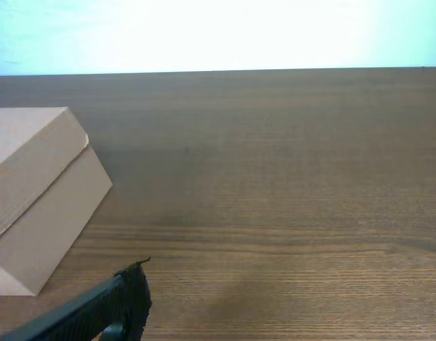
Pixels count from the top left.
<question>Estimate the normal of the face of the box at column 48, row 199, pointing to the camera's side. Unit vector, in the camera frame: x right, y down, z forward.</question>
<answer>x=0.97, y=0.02, z=-0.24</answer>
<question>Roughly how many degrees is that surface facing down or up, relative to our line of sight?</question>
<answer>4 degrees down</answer>
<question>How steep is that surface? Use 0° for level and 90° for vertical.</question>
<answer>88 degrees</answer>
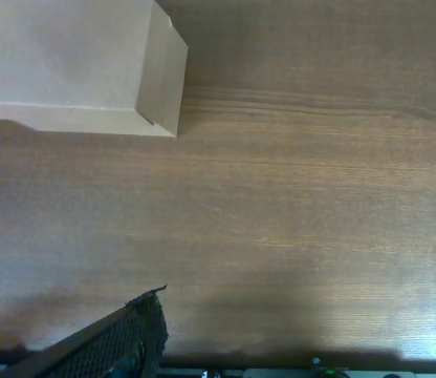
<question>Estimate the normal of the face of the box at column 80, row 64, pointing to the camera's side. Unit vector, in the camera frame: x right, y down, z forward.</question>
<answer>x=-0.30, y=-0.18, z=-0.94</answer>
